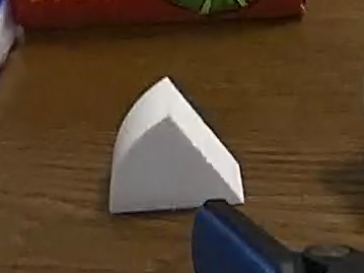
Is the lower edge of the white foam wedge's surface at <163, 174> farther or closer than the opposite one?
Farther
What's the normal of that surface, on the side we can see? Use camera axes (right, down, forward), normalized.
[0.01, 0.60, -0.80]
